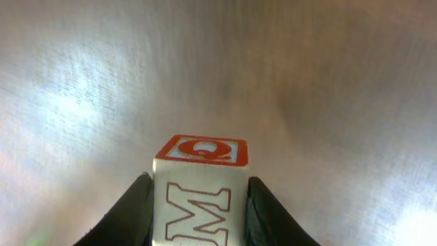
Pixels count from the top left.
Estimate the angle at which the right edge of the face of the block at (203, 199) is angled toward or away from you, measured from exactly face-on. toward by 6 deg
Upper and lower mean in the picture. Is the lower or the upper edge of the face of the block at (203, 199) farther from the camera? lower
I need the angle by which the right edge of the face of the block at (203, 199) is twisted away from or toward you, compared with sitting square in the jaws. toward by 6 deg
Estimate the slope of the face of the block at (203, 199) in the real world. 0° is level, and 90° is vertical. 26 deg
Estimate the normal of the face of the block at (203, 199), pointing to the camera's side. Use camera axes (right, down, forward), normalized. (-0.05, 0.14, -0.99)
